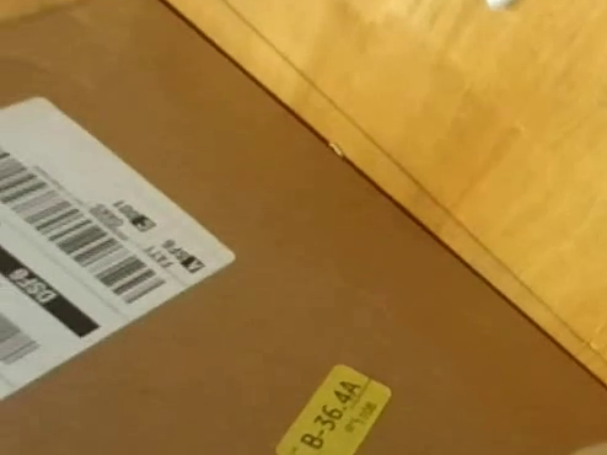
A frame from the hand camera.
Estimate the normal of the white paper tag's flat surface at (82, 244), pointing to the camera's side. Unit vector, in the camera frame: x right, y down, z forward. (0.23, -0.60, -0.77)
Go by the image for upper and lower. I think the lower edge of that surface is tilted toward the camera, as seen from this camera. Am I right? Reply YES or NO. YES
